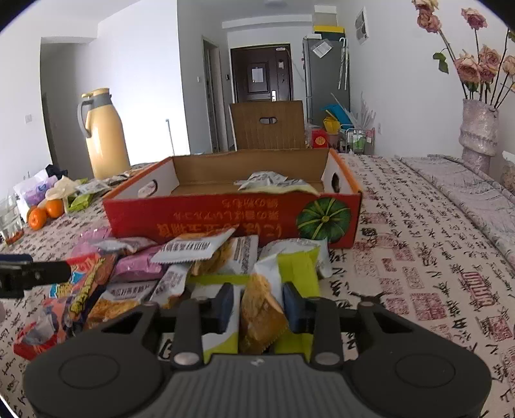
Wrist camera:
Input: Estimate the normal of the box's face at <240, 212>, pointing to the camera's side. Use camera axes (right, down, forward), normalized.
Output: x=-0.13, y=0.49, z=-0.86
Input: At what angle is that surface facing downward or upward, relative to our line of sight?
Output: 31° down
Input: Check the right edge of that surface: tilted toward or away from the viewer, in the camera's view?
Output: toward
